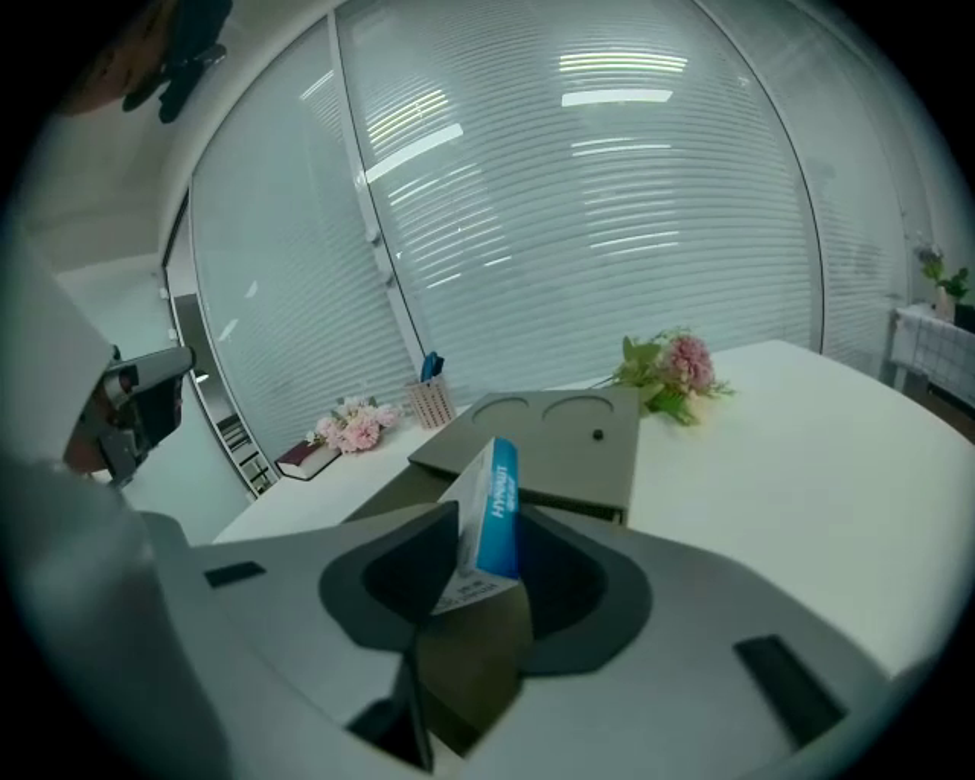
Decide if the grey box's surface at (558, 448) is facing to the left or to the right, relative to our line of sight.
To the left.
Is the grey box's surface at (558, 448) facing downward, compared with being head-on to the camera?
No.
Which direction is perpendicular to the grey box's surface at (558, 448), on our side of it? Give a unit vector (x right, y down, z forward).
x=-0.29, y=-0.90, z=-0.32
